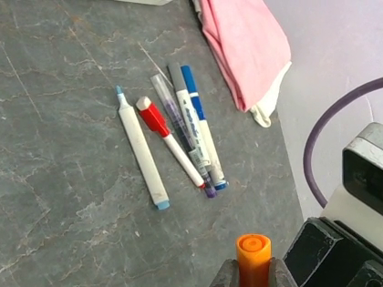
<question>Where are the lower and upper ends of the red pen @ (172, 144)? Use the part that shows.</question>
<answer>(202, 187) and (139, 98)</answer>
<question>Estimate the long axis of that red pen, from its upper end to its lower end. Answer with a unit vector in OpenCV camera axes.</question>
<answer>[0.49, 0.74, 0.46]</answer>
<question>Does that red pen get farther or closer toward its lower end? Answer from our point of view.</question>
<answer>farther</answer>
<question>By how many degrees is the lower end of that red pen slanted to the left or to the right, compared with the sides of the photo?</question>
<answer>to the right by 35°</answer>
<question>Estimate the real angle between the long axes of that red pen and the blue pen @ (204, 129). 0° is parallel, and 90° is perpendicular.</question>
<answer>39°</answer>
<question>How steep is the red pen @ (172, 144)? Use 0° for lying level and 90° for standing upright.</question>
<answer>3°</answer>
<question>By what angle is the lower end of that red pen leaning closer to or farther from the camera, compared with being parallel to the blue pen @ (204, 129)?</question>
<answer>farther from the camera by 35°</answer>
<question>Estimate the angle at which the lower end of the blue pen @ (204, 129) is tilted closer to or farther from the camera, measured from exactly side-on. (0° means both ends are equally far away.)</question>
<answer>closer to the camera by 10°</answer>
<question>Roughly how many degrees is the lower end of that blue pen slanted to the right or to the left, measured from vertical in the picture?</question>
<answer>to the right by 16°</answer>
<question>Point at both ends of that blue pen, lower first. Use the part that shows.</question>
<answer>(222, 189) and (185, 64)</answer>
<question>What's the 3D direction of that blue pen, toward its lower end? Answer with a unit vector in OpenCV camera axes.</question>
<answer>[0.27, 0.95, -0.14]</answer>
